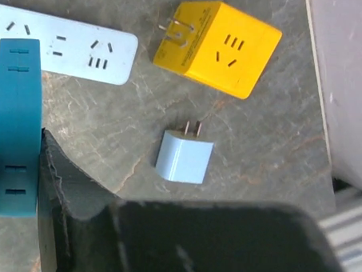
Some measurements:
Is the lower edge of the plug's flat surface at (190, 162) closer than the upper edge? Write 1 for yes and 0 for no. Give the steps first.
Normal (right, down, forward): [0.48, 0.33, -0.82]
Result: 0
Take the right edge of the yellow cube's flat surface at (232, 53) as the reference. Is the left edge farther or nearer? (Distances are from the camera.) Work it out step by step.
Normal (right, down, forward): [0.47, 0.35, -0.81]
Result: Nearer.
